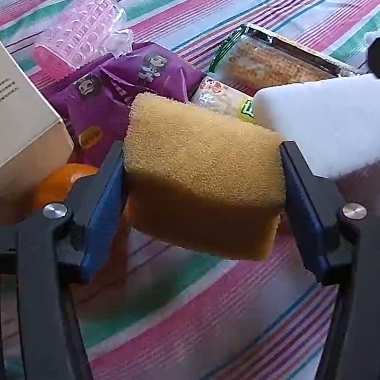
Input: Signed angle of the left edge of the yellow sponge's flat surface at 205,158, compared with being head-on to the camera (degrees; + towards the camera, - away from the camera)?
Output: 4
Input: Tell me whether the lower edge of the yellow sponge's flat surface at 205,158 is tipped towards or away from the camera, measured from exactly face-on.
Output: towards the camera
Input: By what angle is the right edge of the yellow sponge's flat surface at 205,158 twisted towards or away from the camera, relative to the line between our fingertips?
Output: away from the camera by 2°
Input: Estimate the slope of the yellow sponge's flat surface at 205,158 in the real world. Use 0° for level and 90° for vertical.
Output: 10°
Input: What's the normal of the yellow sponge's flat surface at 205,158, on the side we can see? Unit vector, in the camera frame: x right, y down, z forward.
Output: (0.02, -0.46, -0.89)
